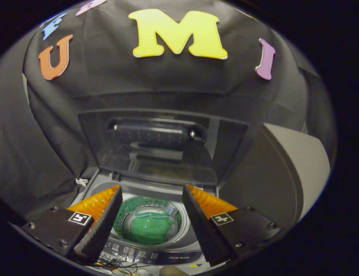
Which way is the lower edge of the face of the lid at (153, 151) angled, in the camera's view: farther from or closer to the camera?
farther

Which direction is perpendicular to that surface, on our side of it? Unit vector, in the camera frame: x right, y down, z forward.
x=-0.04, y=0.54, z=-0.84

